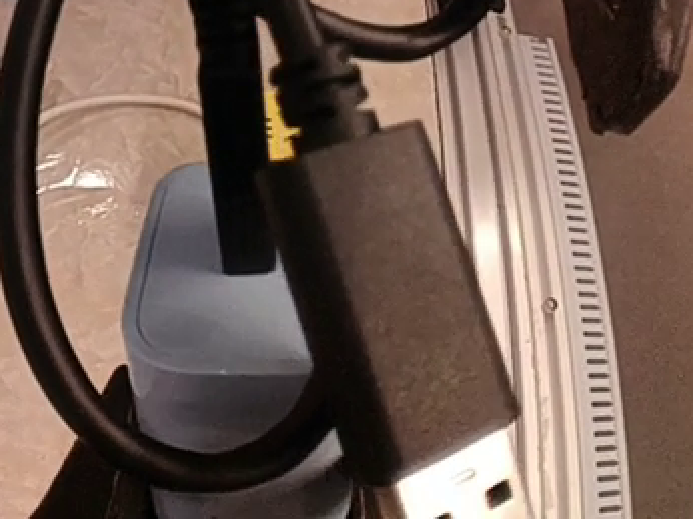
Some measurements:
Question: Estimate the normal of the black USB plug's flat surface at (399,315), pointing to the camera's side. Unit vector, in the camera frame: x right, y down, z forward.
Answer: x=0.41, y=-0.18, z=-0.89

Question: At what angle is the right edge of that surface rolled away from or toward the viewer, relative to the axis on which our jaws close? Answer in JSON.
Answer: {"direction": "away", "degrees": 17}

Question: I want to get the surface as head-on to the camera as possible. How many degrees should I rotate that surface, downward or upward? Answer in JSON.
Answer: {"turn": "down", "degrees": 7}

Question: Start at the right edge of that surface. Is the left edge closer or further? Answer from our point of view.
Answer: Closer.

